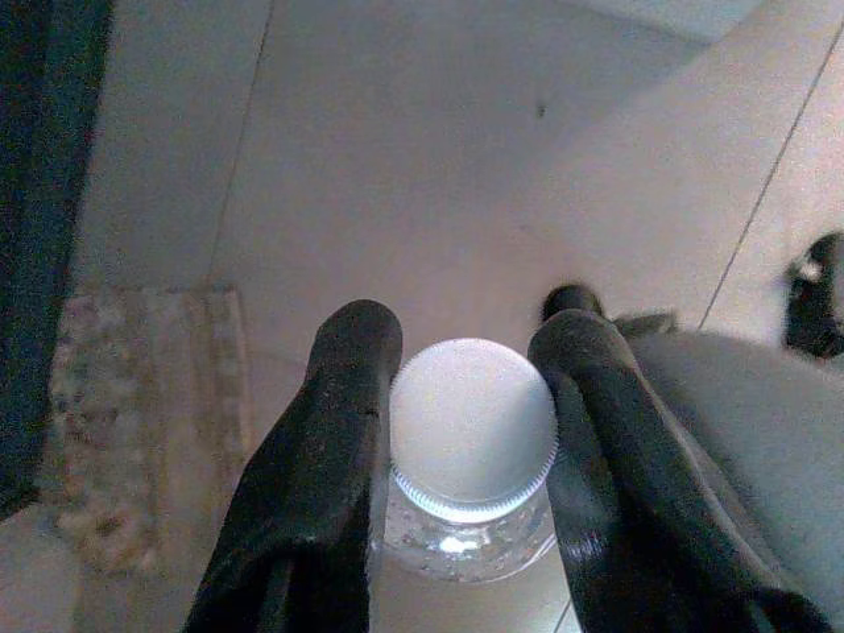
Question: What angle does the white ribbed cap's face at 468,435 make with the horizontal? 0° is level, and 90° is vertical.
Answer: 17 deg

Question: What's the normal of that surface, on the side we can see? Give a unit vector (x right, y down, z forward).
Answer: (-0.02, -0.12, -0.99)

